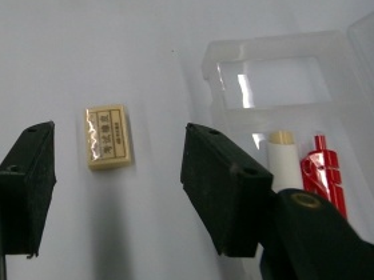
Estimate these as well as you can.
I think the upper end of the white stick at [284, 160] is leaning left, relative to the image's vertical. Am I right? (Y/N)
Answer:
Y
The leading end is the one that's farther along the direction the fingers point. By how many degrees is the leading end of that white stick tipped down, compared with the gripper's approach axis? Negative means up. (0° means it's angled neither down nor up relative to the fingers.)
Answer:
-58
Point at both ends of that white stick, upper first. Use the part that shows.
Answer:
[277, 131] and [290, 191]
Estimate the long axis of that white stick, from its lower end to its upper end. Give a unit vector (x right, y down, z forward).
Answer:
x=-0.12, y=-0.98, z=0.16
